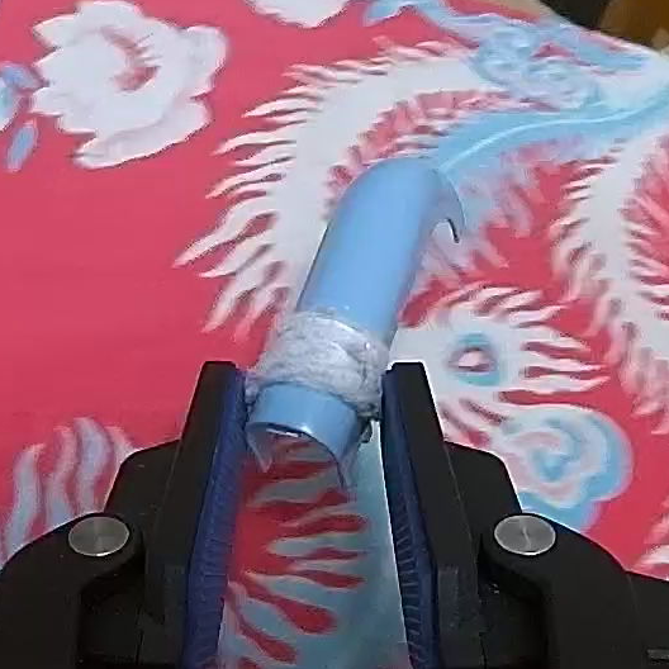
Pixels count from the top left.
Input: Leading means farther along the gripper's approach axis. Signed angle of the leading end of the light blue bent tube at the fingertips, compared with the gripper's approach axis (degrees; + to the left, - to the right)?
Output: -24
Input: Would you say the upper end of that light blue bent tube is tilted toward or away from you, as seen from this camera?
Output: Away
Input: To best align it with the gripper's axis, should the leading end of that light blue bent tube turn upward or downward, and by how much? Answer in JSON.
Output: {"turn": "down", "degrees": 33}
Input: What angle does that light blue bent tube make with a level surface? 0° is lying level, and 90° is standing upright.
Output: 7°
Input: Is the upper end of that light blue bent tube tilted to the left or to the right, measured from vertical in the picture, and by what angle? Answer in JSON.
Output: {"direction": "right", "degrees": 23}
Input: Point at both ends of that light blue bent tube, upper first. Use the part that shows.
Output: [411, 153] and [277, 472]
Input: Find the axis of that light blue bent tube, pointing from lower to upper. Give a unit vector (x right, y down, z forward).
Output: [0.34, -0.81, 0.48]
